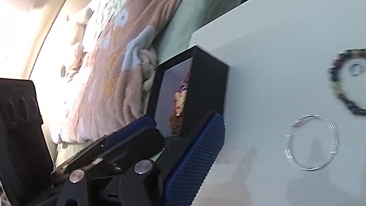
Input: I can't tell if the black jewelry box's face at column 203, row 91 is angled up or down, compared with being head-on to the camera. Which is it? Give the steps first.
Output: Normal (right, down, forward): (0.56, -0.18, -0.81)
Result: Up
